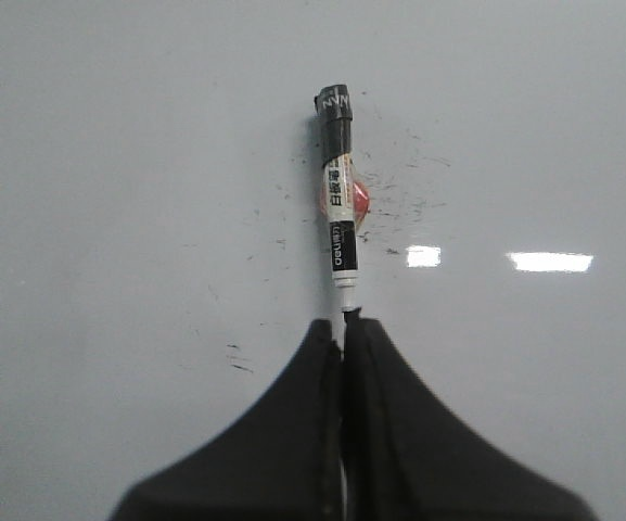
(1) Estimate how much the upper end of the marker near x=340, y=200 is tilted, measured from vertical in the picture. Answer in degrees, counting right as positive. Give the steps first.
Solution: Ends: upper x=334, y=85; lower x=346, y=312
Result: -3
